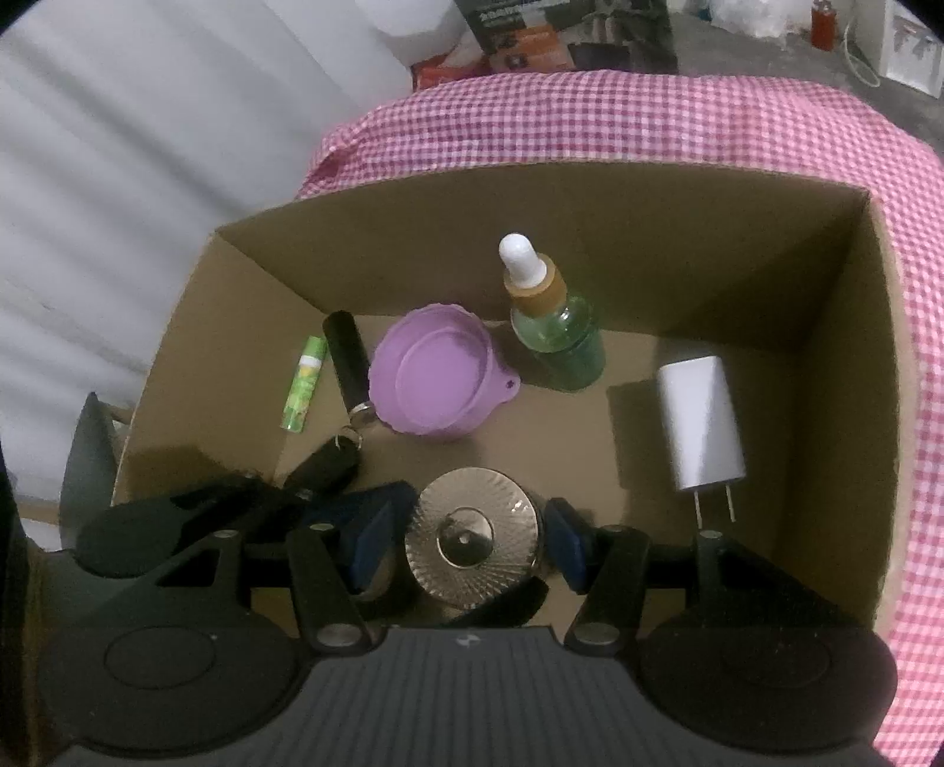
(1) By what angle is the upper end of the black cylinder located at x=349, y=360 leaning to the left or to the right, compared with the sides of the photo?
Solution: 12° to the left.
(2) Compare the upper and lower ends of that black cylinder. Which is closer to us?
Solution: The lower end.
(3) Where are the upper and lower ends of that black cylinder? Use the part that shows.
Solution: x=339, y=310 and x=360, y=410
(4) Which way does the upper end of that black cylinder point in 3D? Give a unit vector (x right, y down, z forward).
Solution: [-0.31, -0.85, 0.43]
